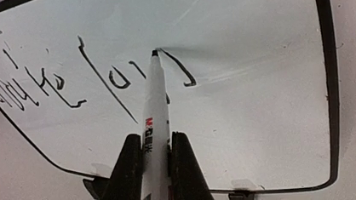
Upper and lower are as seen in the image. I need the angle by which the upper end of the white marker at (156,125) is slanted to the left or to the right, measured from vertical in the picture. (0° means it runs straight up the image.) right by 1°
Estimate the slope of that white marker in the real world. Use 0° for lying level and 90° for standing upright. 27°
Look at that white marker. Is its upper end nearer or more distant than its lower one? more distant
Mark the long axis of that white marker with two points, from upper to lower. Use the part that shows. (157,50) and (155,199)
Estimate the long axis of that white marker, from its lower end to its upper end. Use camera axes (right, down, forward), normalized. [-0.06, -0.60, 0.80]
